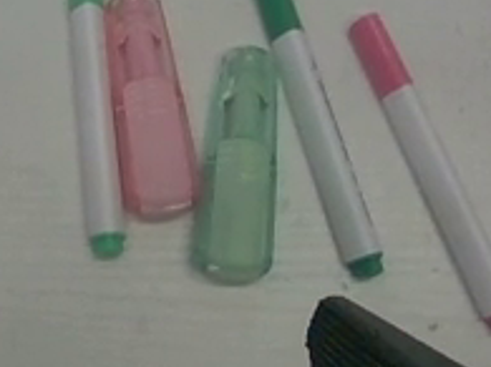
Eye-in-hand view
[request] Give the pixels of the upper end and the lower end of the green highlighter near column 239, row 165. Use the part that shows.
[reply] column 250, row 46 and column 228, row 283
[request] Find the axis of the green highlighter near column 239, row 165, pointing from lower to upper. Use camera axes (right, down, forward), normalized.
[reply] x=0.08, y=-0.95, z=0.29
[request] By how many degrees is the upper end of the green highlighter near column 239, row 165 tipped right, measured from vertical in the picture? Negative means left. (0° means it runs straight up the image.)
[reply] 5
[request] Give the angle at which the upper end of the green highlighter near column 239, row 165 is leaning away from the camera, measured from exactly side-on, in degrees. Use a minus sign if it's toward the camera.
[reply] 18
